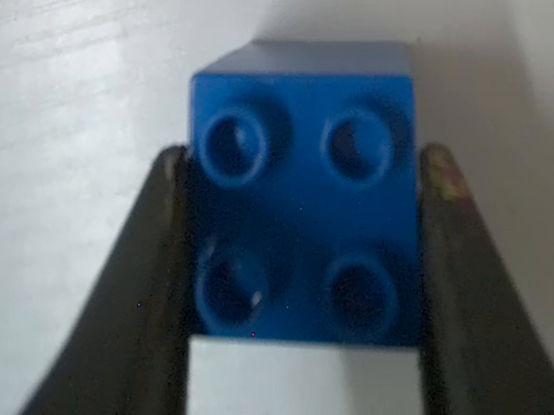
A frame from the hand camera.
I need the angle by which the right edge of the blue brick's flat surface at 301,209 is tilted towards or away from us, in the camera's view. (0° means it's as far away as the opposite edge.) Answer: 5 deg towards us
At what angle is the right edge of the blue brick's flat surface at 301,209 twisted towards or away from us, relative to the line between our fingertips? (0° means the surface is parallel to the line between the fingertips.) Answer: 4 deg towards us
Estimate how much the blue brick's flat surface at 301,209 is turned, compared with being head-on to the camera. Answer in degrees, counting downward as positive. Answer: 17
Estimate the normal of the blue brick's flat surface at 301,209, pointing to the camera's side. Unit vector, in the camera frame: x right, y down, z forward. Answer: (-0.11, 0.28, -0.95)
